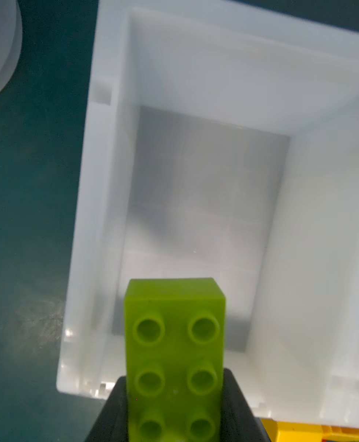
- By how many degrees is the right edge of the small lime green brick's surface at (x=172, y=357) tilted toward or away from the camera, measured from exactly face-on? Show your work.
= Normal (right, down, forward): (0.05, 0.02, -1.00)
Result: 1° away
